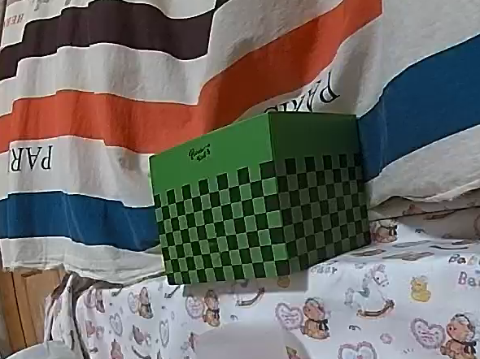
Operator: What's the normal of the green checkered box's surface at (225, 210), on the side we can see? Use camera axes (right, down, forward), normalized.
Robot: (-0.70, 0.09, -0.71)
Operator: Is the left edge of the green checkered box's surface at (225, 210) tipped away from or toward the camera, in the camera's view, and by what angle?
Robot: away from the camera by 47°
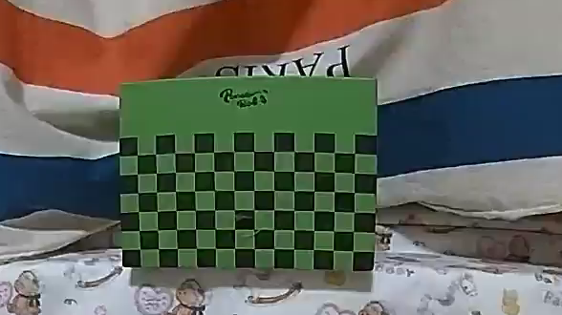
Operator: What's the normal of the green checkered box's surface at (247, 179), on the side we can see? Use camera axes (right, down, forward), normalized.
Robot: (-0.04, -0.03, -1.00)
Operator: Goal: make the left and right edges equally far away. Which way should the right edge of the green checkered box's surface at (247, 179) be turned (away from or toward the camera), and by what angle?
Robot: turn it away from the camera by 5°
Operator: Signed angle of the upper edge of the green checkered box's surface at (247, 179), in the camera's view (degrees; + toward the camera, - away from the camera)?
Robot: 0
